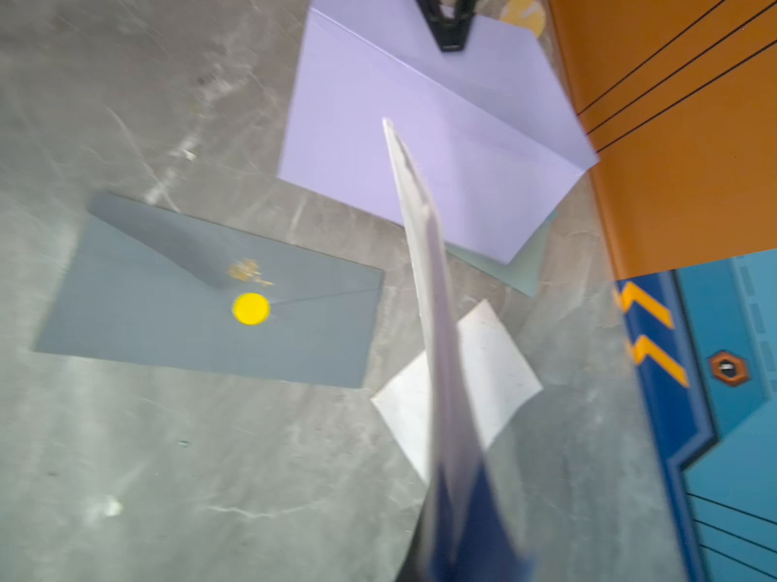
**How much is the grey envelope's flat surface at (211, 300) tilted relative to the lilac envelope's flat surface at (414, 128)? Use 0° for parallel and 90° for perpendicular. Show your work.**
Normal (right, down, forward): [0.29, -0.14, -0.95]
Other normal: [-0.17, 0.82, -0.54]
Result: 70°

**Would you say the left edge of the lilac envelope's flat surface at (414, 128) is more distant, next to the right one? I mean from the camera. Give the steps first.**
Normal (right, down, forward): [-0.17, 0.82, -0.54]
Result: yes

